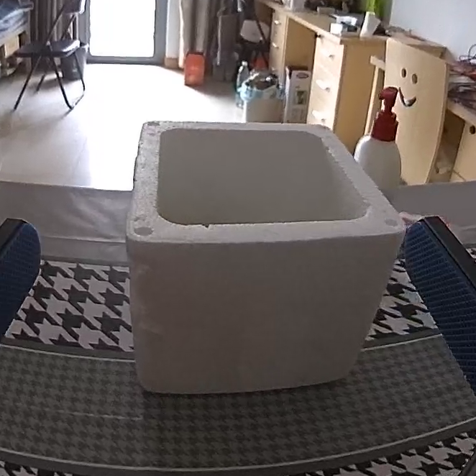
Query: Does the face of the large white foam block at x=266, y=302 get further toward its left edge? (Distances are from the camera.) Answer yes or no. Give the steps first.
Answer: Normal (right, down, forward): (0.14, 0.60, -0.78)
Result: no
